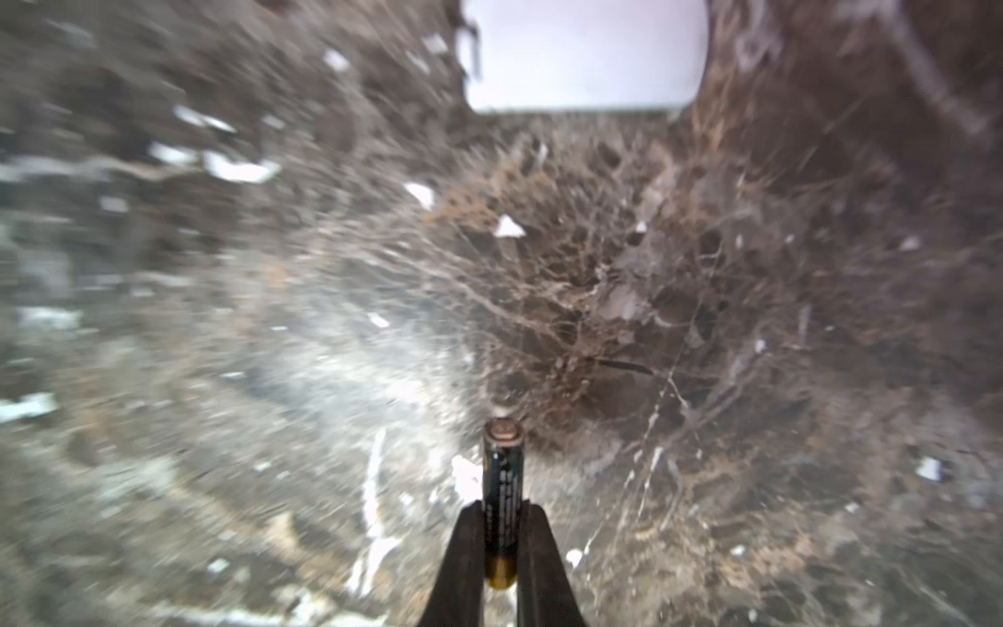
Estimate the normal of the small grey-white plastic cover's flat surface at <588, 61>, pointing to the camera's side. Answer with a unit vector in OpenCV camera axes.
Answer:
(0.02, 0.19, -0.98)
